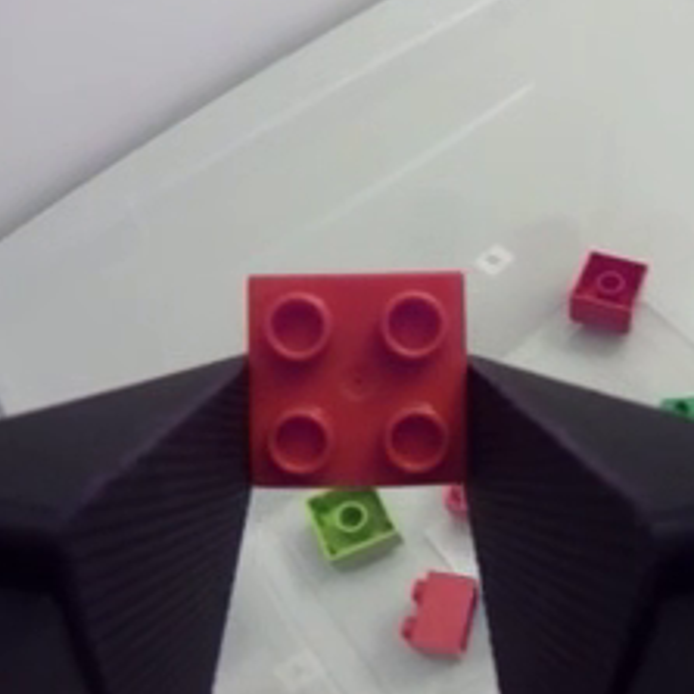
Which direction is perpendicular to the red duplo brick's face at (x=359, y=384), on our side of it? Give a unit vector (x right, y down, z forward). (-0.05, 0.03, -1.00)
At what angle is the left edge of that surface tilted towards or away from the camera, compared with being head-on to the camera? 2 degrees away
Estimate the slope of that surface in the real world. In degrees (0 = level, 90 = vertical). 34 degrees
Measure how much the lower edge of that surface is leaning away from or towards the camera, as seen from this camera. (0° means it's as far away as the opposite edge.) 5 degrees away
